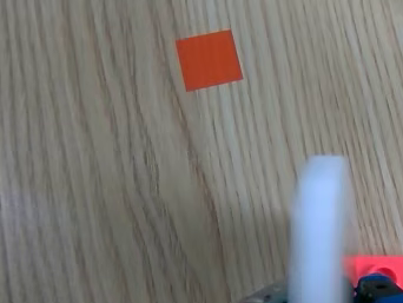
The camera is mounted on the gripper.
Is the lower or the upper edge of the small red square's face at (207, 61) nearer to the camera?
The lower edge
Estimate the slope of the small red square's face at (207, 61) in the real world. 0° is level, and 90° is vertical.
0 deg
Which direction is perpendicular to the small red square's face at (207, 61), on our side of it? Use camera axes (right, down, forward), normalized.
(-0.22, -0.41, -0.88)
